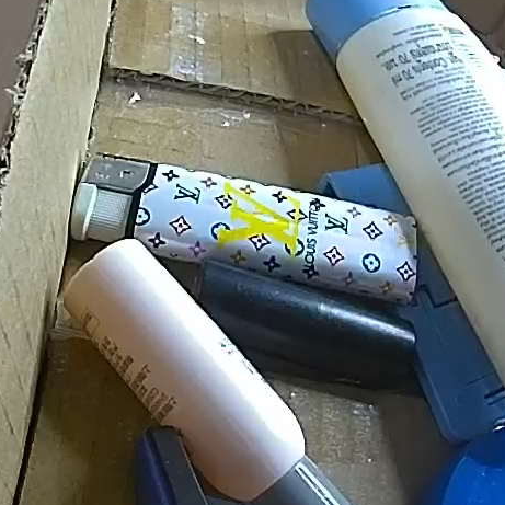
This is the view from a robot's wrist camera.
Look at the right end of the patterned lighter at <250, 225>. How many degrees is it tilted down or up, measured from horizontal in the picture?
12° down
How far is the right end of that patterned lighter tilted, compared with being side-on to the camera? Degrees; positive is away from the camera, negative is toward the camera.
3
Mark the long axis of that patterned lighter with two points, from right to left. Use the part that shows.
<421, 264> and <77, 190>
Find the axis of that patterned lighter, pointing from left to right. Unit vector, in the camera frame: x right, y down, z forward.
x=0.98, y=0.20, z=0.06
